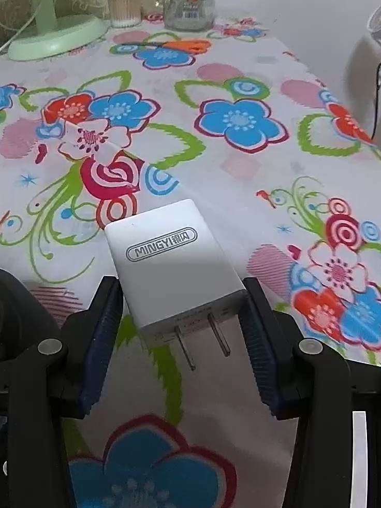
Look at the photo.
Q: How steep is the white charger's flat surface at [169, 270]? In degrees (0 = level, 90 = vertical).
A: 2 deg.
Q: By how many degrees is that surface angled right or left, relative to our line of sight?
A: 3 deg left.
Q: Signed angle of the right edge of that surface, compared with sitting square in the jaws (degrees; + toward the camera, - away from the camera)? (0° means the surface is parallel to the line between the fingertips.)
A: 2
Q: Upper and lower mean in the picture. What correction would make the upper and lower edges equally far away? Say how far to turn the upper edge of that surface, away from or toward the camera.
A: Turn it 28 deg toward the camera.
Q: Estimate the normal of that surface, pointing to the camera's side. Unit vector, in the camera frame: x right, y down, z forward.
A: [0.00, -0.52, -0.86]
